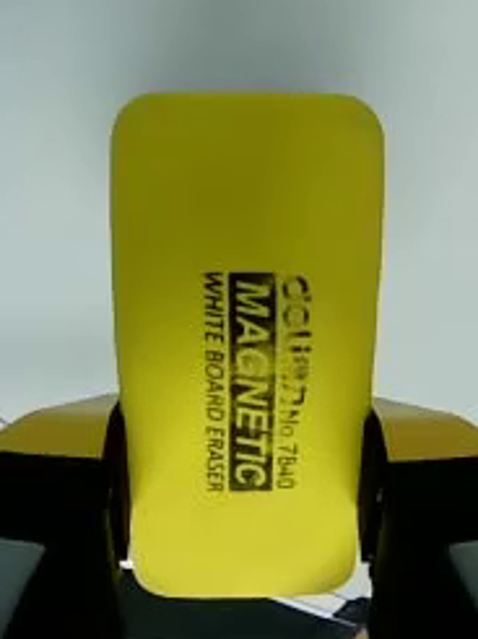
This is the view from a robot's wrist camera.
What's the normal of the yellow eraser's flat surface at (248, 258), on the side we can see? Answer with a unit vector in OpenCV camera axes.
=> [0.03, 0.16, -0.99]
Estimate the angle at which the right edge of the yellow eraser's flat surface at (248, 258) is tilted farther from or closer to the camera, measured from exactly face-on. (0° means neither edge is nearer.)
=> farther by 3 degrees
